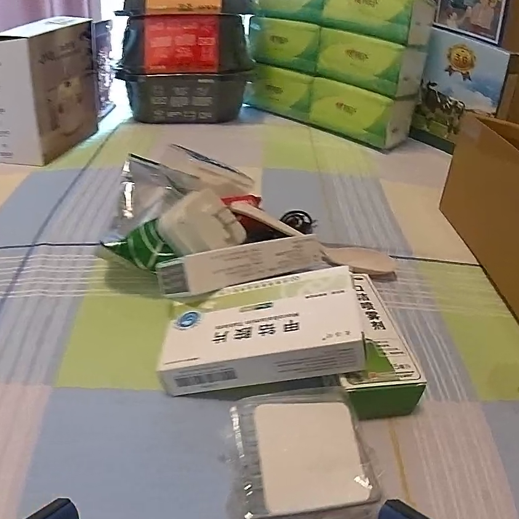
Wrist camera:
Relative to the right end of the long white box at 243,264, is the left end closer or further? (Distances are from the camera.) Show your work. Ends: left 158,285; right 328,245
Axis, right to left (right, down, forward): (-0.87, 0.20, -0.45)
Result: Closer.
